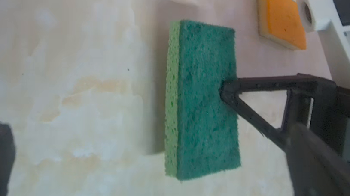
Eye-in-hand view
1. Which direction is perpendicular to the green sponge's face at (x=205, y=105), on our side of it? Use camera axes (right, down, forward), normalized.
(0.67, 0.10, -0.73)
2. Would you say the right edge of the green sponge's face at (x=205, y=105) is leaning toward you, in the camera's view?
No.
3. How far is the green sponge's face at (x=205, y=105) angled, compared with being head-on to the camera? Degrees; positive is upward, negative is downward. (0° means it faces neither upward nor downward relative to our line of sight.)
-8
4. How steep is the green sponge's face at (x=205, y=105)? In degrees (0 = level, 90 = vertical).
5°.
